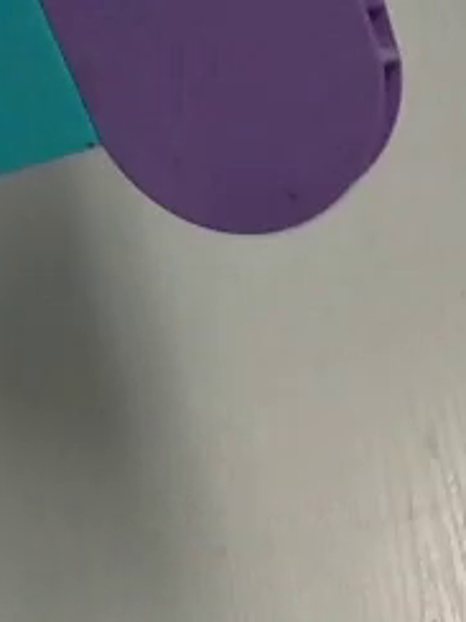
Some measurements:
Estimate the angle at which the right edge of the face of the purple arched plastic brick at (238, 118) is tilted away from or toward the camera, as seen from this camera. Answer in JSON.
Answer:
{"direction": "toward", "degrees": 11}
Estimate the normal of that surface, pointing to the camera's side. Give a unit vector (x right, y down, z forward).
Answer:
[-0.21, 0.24, -0.95]
